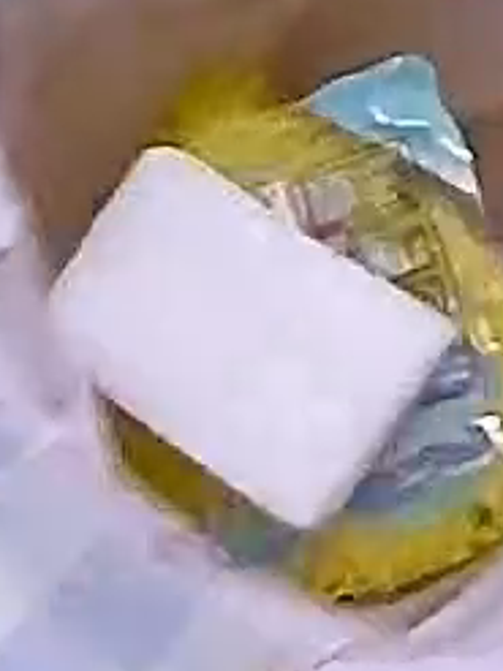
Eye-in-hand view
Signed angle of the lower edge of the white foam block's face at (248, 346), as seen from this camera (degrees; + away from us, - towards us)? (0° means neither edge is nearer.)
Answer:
-11
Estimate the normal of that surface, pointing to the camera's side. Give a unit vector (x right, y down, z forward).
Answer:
x=0.07, y=-0.19, z=-0.98
